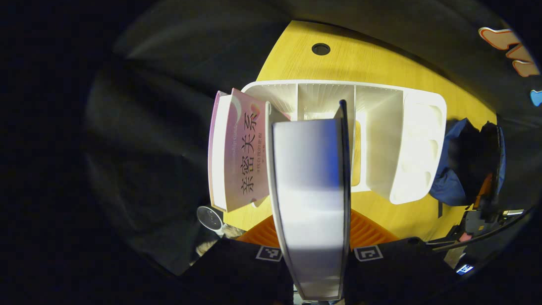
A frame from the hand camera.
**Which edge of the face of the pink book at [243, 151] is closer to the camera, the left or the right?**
Left.

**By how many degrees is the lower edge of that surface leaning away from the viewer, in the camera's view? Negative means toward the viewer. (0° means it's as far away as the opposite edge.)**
8

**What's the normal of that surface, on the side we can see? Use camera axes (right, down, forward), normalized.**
x=0.88, y=0.08, z=-0.47

